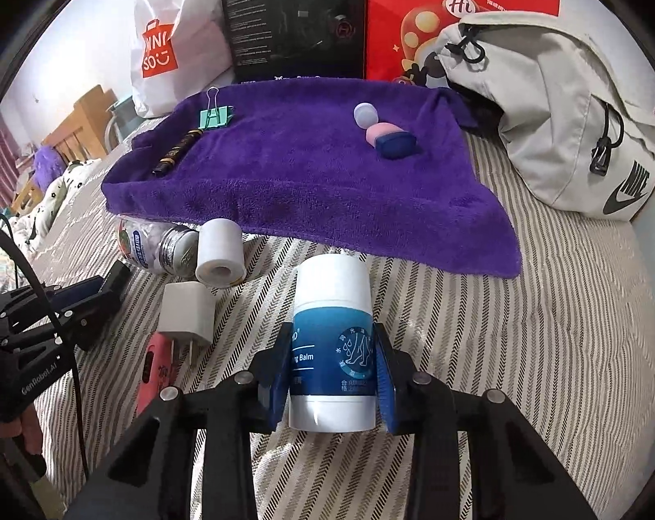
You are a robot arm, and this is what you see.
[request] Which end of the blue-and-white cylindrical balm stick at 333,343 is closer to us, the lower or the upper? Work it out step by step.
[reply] Ends: lower 331,432; upper 334,254
Axis, upper to lower (right, down, forward): [-0.03, 0.86, -0.50]
Result: lower
